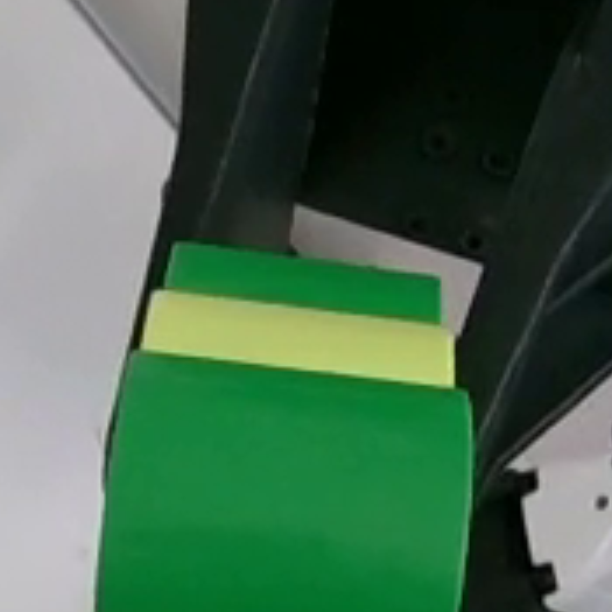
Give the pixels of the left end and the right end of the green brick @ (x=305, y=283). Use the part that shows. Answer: (x=169, y=264) and (x=442, y=303)
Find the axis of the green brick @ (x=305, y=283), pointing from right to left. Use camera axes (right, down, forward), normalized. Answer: (-0.99, -0.14, -0.03)
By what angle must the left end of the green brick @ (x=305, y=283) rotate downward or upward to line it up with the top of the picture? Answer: Turn it 8° down
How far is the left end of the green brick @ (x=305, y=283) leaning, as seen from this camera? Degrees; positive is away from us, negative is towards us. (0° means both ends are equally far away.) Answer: -2
